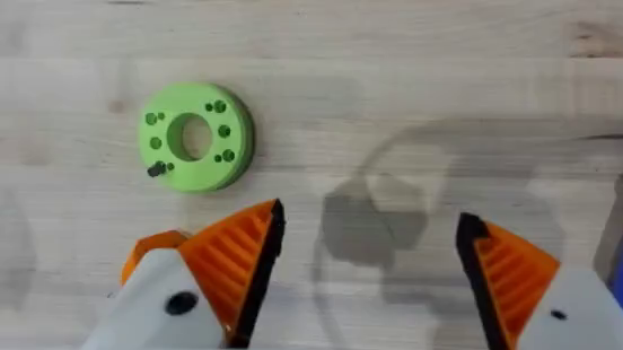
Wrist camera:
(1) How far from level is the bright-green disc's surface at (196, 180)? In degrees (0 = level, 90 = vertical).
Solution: 0 degrees
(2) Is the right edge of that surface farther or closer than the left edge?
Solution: Closer
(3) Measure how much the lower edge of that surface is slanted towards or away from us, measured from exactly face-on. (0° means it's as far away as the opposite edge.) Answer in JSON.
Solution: {"direction": "away", "degrees": 3}
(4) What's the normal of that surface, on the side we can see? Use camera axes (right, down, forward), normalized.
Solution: x=-0.23, y=0.03, z=-0.97
